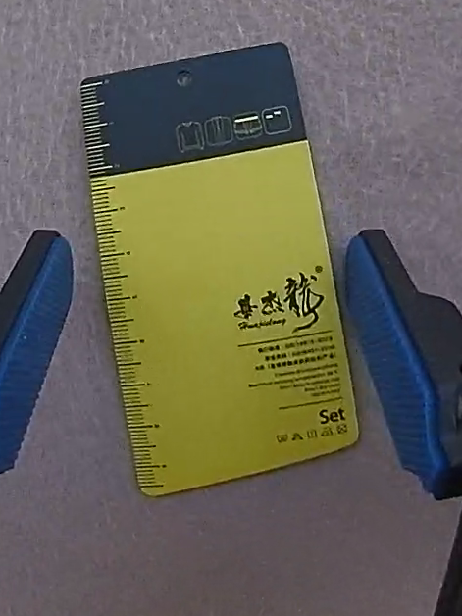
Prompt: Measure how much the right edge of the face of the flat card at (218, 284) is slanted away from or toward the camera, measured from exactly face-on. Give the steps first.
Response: Normal (right, down, forward): (-0.11, 0.08, -0.99)
Result: toward the camera by 8°

